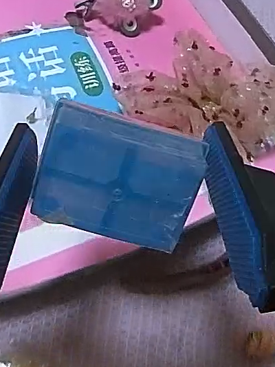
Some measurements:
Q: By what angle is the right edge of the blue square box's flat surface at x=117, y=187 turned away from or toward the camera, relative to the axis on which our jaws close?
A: Toward the camera by 1°.
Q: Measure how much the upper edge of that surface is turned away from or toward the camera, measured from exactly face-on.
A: Toward the camera by 19°.
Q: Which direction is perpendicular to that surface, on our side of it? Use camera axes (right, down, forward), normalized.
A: (0.05, 0.32, -0.95)
